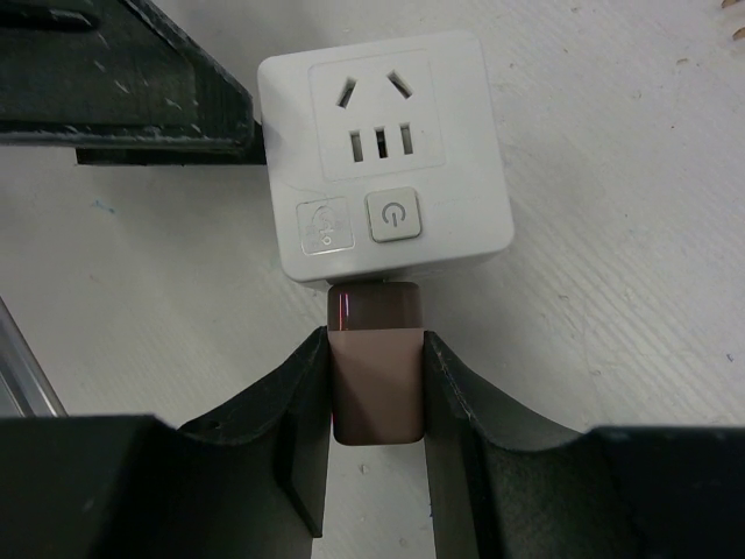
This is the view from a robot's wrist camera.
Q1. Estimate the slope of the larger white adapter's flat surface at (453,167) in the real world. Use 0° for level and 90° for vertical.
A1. 15 degrees

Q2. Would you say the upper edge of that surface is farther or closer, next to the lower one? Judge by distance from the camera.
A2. farther

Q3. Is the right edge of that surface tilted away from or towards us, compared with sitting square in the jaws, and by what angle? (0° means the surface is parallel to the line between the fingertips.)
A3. 0 degrees

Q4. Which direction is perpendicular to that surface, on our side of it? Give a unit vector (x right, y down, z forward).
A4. (-0.03, -0.07, -1.00)

